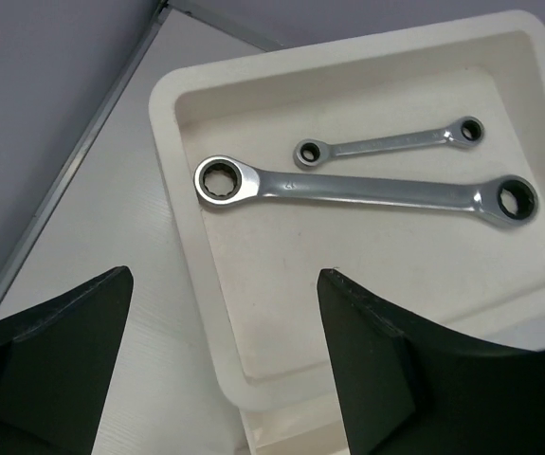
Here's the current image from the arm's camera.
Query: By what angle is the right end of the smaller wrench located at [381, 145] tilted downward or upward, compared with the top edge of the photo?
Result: Up by 7 degrees
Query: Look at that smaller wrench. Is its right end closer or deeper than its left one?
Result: Deeper
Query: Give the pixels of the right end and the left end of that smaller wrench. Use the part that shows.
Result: [483, 132] and [293, 156]
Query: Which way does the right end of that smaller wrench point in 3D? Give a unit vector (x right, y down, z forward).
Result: [0.96, -0.15, 0.25]
